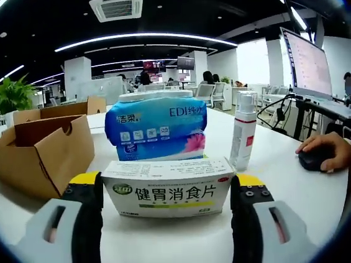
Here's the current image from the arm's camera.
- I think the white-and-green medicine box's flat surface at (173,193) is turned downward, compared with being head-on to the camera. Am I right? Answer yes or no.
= Yes
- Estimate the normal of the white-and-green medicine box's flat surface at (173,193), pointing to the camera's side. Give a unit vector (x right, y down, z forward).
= (0.04, 0.38, -0.92)
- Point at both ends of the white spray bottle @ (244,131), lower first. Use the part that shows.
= (236,171) and (246,90)
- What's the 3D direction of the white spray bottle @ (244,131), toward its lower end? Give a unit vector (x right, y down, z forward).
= (0.03, 0.95, 0.31)
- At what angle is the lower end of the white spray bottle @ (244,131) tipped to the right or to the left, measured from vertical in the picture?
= 7° to the left
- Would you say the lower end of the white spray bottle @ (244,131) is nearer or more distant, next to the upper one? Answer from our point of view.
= More distant
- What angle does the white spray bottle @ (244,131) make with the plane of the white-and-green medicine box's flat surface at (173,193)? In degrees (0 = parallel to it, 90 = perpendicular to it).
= 4°
